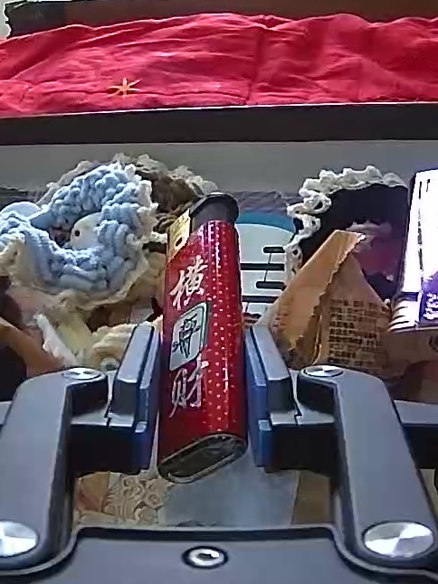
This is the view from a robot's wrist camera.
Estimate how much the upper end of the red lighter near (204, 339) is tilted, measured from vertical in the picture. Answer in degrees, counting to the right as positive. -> 0
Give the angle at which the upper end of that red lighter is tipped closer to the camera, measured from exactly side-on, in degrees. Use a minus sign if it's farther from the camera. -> -50
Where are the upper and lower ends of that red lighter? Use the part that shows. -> (203, 194) and (205, 482)
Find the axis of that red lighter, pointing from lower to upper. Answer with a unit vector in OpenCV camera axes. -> (-0.02, -0.63, 0.77)
